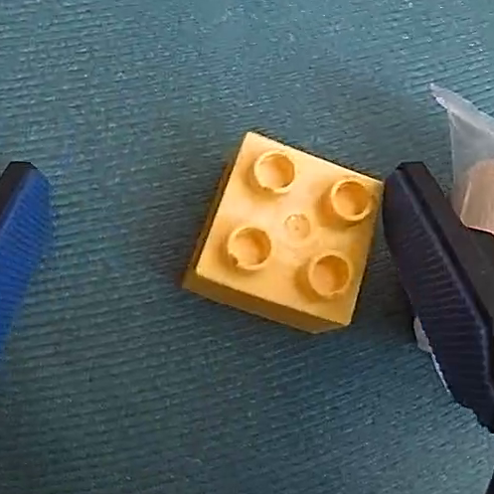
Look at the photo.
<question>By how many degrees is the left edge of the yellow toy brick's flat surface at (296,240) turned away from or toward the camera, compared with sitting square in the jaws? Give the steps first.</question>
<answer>Normal (right, down, forward): (0.18, -0.09, -0.98)
Line between the fingertips: (1.00, -0.01, 0.07)
Result: toward by 6°</answer>
